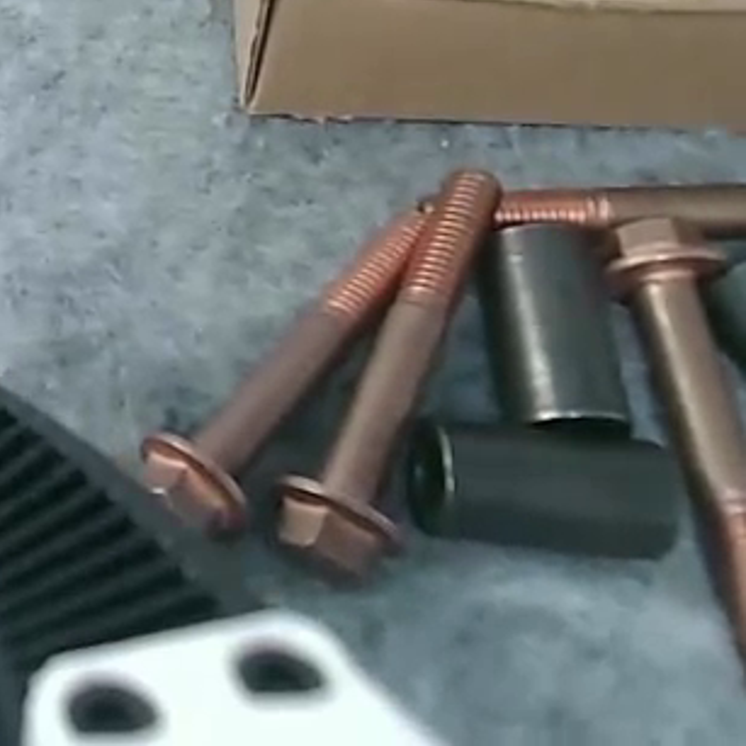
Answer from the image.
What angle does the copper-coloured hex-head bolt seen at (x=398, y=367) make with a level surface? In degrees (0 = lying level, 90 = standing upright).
3°
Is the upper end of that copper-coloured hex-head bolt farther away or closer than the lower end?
farther away
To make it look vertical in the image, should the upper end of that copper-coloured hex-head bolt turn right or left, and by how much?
turn it left by 23°
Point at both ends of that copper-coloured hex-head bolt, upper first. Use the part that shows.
(x=481, y=172) and (x=317, y=563)
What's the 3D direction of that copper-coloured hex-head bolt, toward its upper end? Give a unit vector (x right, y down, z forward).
(0.35, -0.80, 0.50)
